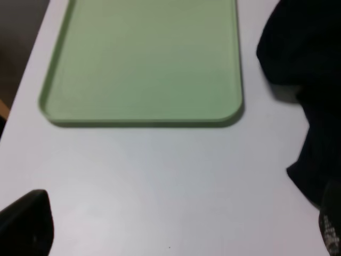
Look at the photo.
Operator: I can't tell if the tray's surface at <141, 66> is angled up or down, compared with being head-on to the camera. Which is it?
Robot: up
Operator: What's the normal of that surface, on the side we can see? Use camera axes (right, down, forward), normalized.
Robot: x=-0.06, y=-0.51, z=-0.86
